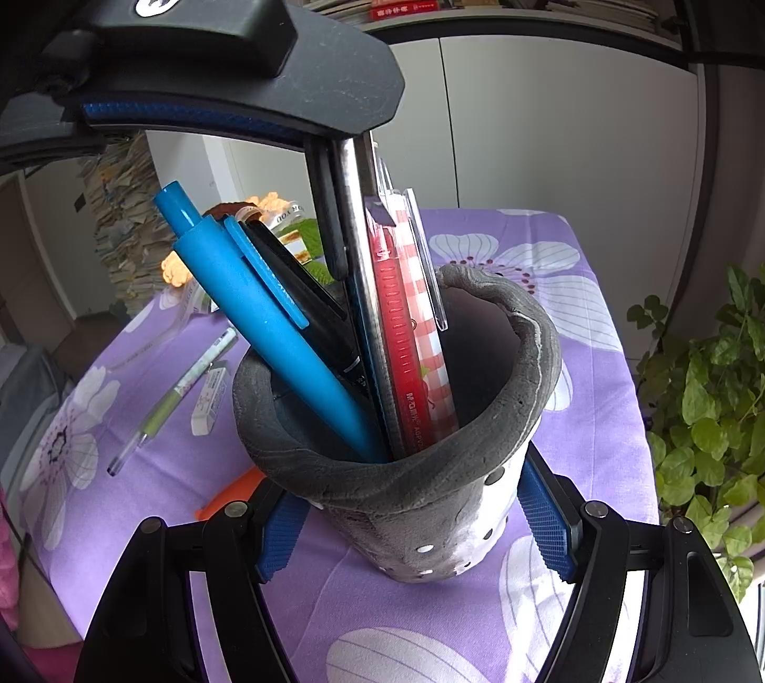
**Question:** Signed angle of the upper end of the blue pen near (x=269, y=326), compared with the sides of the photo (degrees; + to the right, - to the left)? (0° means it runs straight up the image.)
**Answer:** -37

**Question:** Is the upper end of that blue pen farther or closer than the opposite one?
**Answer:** Closer.

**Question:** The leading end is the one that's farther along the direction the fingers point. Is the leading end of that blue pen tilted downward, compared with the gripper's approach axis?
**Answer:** Yes.

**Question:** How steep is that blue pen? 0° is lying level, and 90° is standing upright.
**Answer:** 73 deg.

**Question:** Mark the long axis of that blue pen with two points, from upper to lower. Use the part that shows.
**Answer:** (x=171, y=181) and (x=384, y=461)

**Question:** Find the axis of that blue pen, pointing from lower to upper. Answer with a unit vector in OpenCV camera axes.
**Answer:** [-0.46, -0.73, -0.50]

